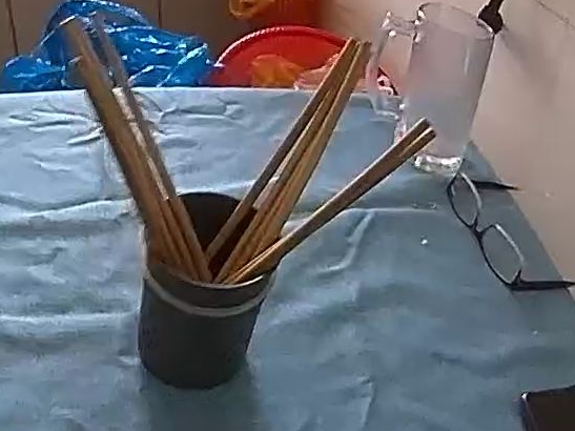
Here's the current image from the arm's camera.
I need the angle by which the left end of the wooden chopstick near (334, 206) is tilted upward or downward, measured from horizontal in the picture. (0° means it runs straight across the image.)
39° downward

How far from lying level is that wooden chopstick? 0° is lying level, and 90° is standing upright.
56°

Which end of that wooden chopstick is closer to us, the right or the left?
the right end

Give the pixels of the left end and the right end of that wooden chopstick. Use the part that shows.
(234, 284) and (430, 126)

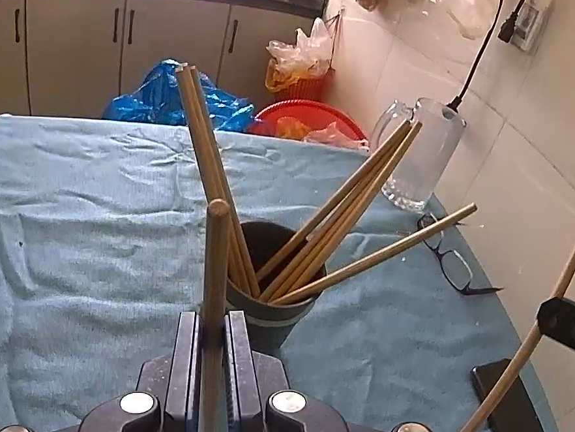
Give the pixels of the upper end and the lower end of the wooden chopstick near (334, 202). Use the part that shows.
(409, 123) and (256, 278)

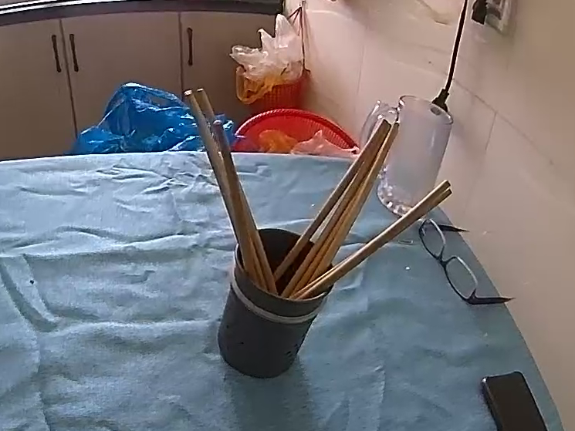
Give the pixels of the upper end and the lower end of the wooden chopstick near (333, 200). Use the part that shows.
(387, 121) and (274, 278)

